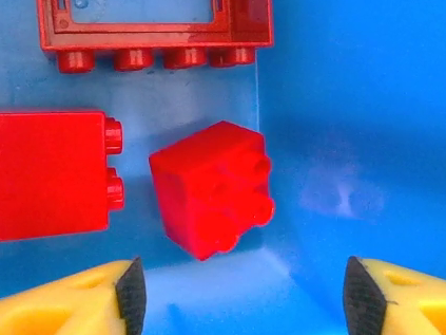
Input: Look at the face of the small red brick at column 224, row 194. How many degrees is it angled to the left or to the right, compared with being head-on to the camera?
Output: To the right by 23 degrees
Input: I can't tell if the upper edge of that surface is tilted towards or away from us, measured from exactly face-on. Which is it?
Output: Towards us
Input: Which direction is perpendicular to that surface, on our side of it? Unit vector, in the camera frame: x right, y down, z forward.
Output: (0.37, 0.17, -0.91)
